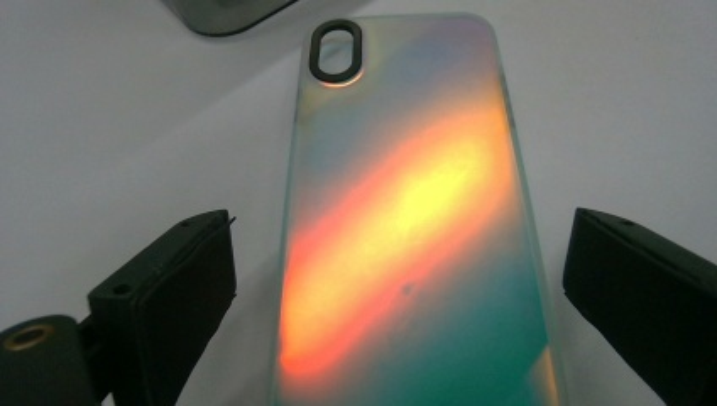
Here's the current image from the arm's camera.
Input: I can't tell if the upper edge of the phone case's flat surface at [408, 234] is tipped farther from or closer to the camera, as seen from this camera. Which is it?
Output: Farther
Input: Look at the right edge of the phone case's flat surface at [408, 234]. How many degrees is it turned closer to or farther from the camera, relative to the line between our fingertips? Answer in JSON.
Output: {"direction": "closer", "degrees": 3}
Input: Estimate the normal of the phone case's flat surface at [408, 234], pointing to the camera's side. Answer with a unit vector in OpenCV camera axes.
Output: (-0.05, -0.42, -0.91)
